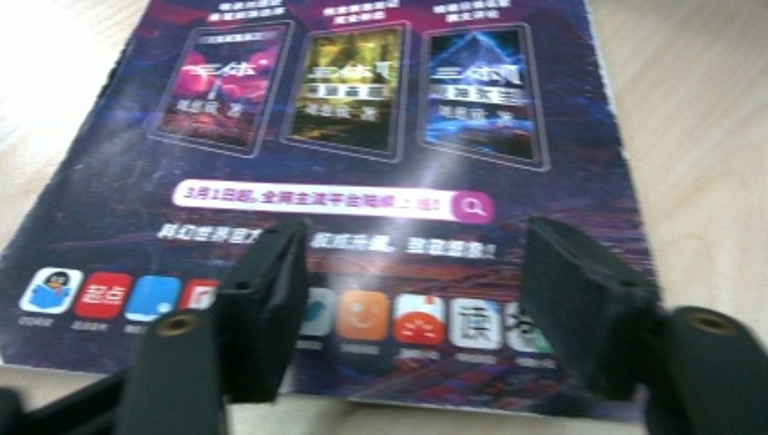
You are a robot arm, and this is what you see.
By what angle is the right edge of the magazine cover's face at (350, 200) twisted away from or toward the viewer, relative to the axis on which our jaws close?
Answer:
toward by 3°
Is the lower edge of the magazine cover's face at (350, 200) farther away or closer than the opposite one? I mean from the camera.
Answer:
closer
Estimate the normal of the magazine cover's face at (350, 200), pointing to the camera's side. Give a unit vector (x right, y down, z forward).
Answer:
x=-0.05, y=-0.44, z=-0.89
